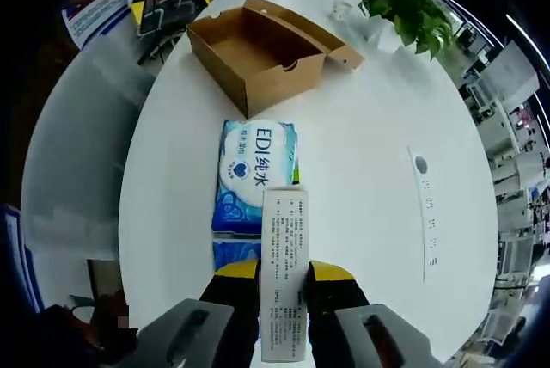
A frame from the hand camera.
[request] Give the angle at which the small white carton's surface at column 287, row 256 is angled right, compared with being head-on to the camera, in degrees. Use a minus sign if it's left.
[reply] 4
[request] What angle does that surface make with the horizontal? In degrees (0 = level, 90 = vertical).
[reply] 6°
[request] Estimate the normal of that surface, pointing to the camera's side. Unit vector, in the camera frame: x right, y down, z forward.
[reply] x=0.00, y=-0.33, z=-0.94
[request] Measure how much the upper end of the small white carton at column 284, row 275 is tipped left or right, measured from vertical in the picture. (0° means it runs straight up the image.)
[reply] 2° right
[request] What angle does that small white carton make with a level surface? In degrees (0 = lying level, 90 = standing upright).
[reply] 4°
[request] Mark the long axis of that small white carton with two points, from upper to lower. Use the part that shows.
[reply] column 286, row 185 and column 281, row 363
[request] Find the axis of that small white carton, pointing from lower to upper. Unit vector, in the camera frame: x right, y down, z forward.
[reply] x=0.04, y=-0.95, z=0.32
